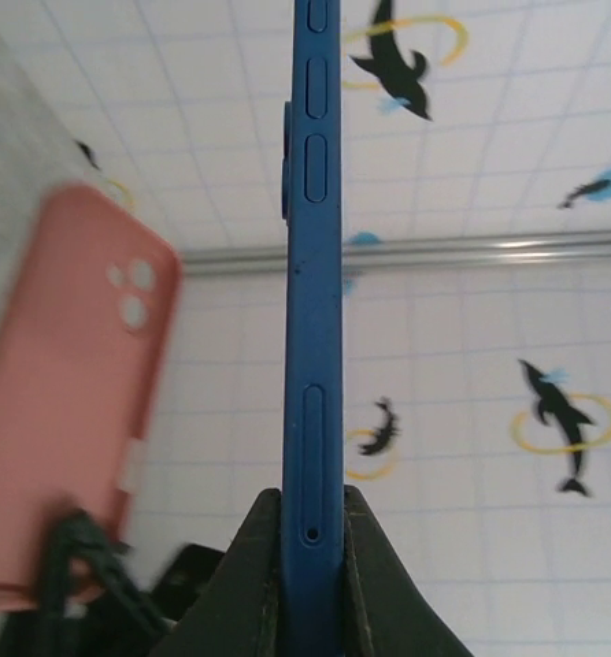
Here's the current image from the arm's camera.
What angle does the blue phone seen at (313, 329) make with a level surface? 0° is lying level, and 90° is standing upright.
1 degree
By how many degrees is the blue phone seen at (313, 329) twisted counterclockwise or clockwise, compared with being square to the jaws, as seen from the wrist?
clockwise by 1 degree
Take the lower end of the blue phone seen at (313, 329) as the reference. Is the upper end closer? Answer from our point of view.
no
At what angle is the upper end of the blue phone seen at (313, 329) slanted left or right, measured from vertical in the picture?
0 degrees
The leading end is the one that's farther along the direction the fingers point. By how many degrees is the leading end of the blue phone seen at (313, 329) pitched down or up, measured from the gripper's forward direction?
up by 48 degrees
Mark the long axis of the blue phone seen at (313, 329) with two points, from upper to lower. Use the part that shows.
(315, 0) and (311, 656)
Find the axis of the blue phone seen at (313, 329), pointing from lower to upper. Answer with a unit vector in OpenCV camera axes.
[0.01, -0.97, 0.25]
